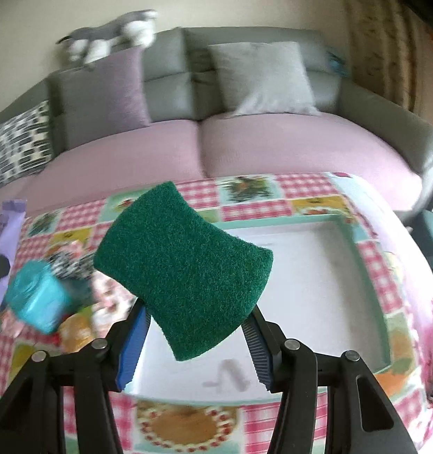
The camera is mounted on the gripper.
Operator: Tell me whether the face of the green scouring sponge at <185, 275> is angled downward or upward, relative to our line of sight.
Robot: Up.
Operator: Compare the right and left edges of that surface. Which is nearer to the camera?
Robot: Right.
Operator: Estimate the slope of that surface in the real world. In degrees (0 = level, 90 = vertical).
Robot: 18°.
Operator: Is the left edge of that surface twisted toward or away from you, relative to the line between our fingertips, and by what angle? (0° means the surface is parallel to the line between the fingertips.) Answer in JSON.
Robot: {"direction": "away", "degrees": 12}
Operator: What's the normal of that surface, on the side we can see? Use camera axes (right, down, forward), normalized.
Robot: (-0.10, -0.44, -0.89)
